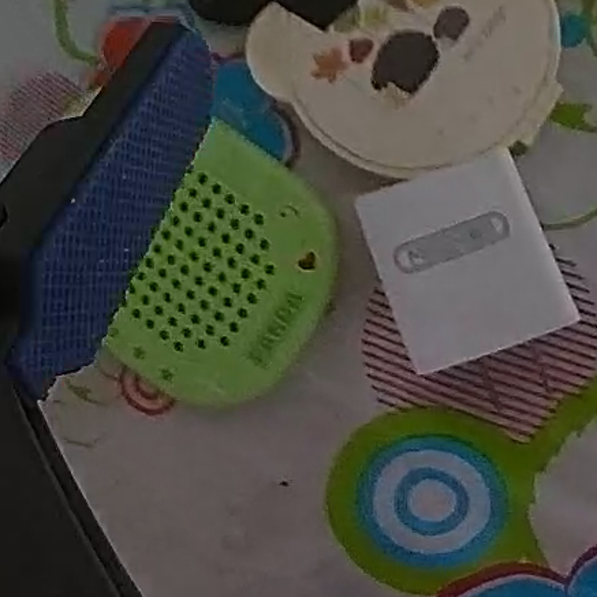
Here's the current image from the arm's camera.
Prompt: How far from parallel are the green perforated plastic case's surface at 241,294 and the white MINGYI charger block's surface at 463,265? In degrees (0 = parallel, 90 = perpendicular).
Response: 1 degree

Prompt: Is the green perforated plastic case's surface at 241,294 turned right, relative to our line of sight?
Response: No

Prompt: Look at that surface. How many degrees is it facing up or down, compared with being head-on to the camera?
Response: Down by 2 degrees

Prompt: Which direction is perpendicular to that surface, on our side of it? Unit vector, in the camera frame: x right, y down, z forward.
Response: x=-0.29, y=0.04, z=-0.96

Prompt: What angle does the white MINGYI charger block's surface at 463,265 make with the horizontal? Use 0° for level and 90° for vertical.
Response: 2 degrees

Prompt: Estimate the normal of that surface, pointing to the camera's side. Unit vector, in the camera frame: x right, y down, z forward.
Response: x=-0.30, y=0.03, z=-0.95

